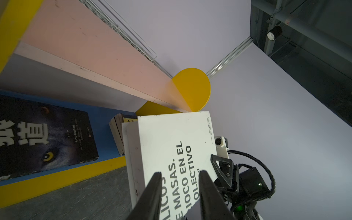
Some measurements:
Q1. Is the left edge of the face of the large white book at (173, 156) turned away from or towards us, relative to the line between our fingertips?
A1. towards

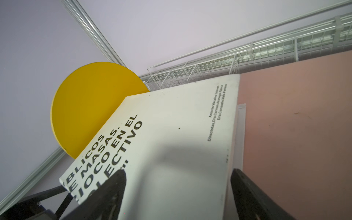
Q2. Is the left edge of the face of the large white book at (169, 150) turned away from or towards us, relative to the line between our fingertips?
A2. away

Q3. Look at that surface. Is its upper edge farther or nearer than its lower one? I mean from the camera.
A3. farther

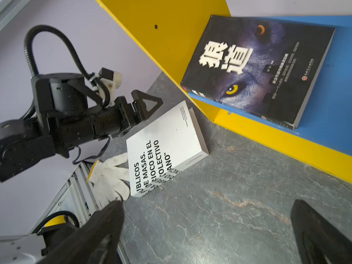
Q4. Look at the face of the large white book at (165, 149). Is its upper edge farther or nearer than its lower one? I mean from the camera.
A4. farther

